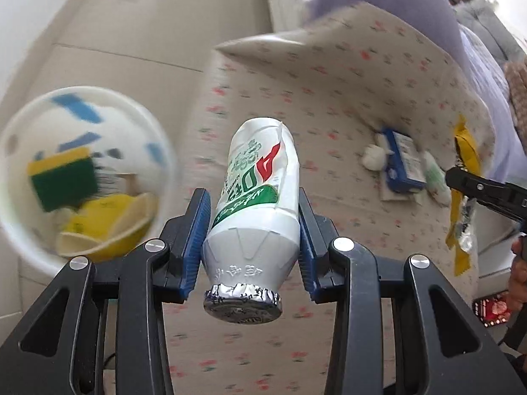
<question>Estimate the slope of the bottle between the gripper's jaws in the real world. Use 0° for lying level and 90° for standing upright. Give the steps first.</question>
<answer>Ends: lower (235,323); upper (273,118)
Axis, upper to lower (right, down, forward): [-0.13, 0.79, -0.60]
Up: [0.44, -0.27, -0.86]
Result: 14°.</answer>
